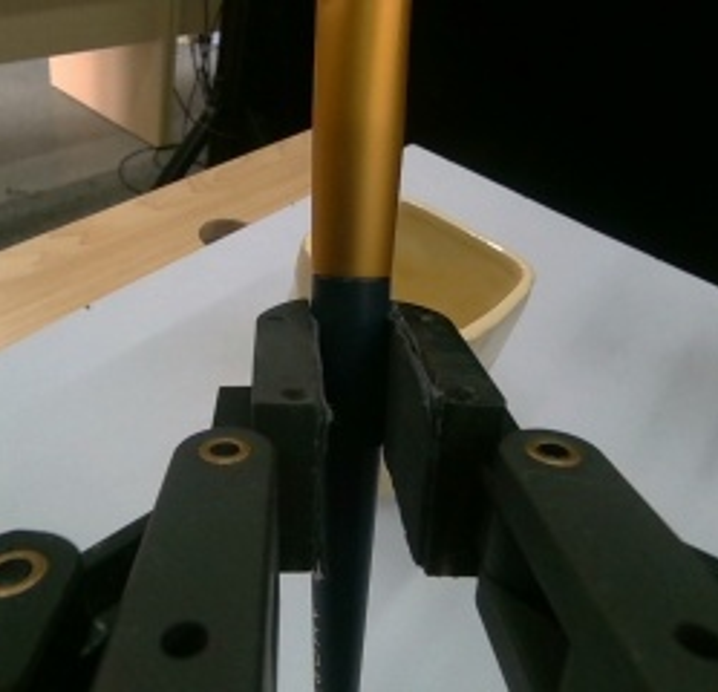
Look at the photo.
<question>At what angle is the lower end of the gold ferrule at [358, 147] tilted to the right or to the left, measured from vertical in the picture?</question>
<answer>4° to the left.</answer>
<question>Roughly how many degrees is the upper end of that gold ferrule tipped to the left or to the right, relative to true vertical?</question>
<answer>12° to the left.</answer>
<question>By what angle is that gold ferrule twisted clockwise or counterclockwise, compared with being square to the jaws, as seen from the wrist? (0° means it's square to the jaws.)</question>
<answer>2° clockwise.</answer>
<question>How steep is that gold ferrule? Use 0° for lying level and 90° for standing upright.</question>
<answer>67°.</answer>
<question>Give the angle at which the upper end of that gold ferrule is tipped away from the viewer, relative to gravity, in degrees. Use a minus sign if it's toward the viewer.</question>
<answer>21</answer>
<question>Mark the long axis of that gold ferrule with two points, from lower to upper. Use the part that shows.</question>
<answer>[349, 277] and [369, 0]</answer>
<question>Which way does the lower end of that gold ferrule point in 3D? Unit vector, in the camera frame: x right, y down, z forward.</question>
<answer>(-0.08, 0.94, 0.34)</answer>
